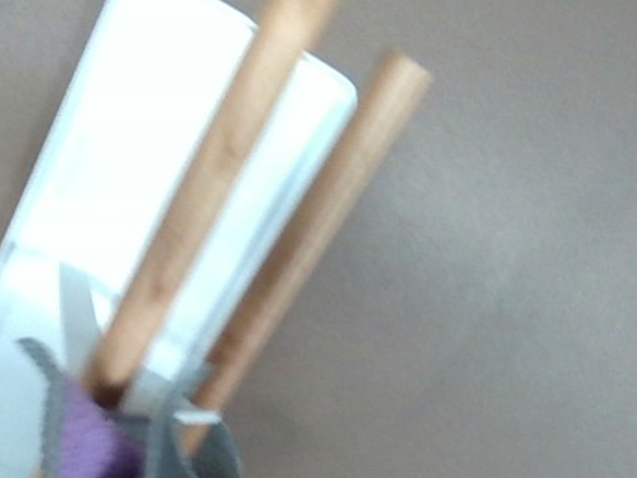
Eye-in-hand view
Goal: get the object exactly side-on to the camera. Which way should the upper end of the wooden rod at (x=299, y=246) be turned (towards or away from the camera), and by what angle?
turn it 5° away from the camera

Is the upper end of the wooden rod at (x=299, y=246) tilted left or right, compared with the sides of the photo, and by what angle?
32° right

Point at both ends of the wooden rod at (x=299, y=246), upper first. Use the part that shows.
(x=413, y=60) and (x=200, y=406)

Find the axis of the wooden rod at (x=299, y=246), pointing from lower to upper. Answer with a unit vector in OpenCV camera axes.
x=0.52, y=-0.85, z=-0.06

